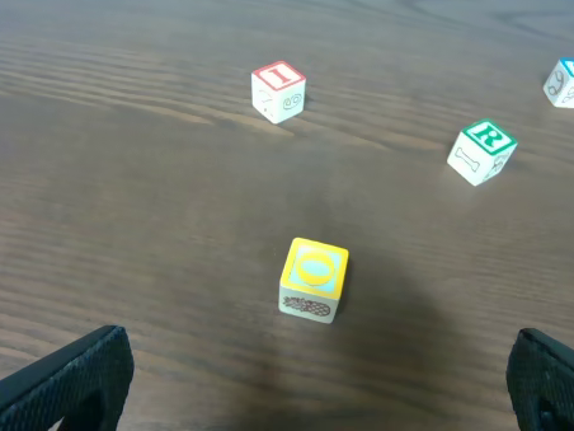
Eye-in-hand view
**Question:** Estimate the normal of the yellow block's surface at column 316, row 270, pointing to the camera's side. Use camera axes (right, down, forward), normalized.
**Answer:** x=-0.01, y=-0.51, z=-0.86

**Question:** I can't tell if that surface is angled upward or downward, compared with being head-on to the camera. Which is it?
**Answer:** up

